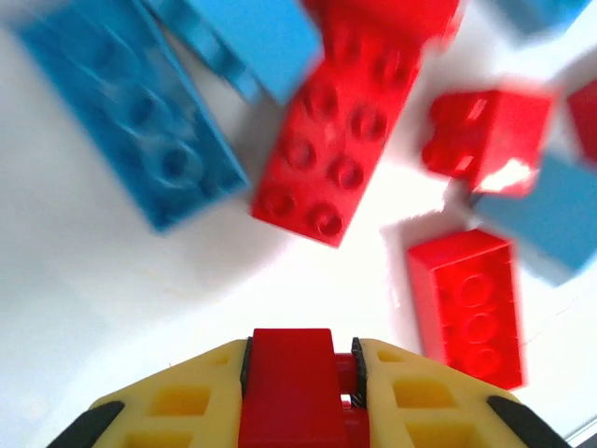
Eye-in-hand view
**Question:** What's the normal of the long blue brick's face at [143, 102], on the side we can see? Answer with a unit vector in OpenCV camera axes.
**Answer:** [0.11, 0.29, -0.95]

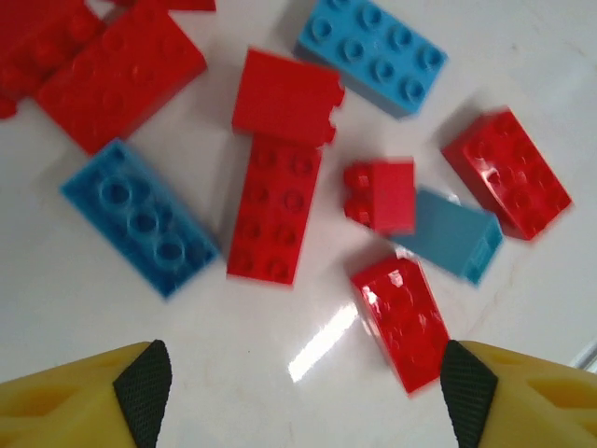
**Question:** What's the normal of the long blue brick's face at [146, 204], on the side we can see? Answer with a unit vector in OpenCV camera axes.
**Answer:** [0.13, 0.16, -0.98]

